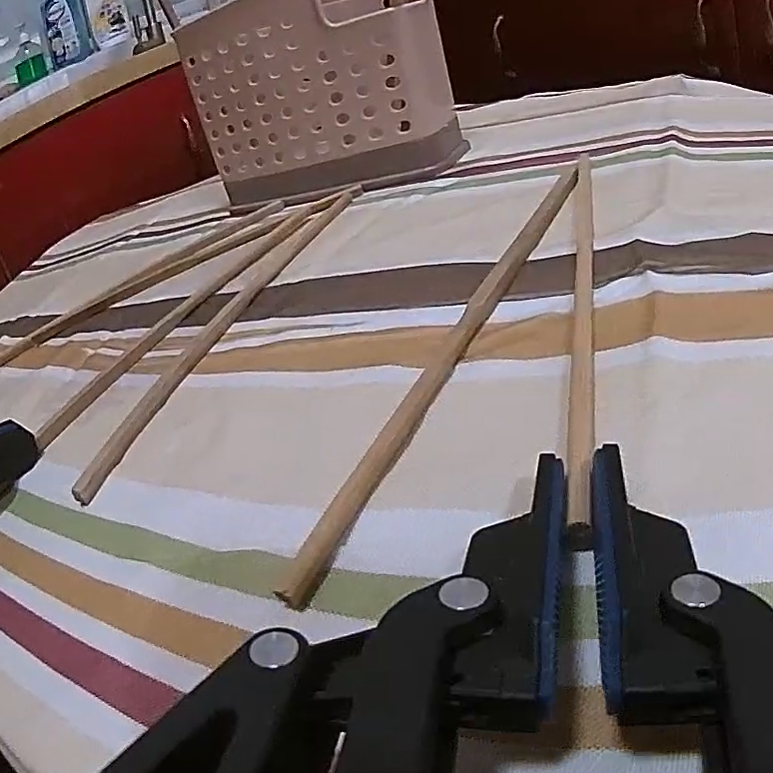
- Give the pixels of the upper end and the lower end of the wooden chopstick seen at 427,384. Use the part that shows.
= 578,169 and 288,603
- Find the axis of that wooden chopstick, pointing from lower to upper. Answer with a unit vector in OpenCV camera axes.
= x=0.47, y=-0.63, z=0.61
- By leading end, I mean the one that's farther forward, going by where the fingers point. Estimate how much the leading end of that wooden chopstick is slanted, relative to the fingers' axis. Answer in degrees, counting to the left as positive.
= -16
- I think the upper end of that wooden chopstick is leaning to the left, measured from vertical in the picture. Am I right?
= No.
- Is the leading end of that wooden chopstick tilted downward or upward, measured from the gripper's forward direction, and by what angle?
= 21 deg up.
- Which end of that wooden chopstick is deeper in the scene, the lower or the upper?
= Upper.
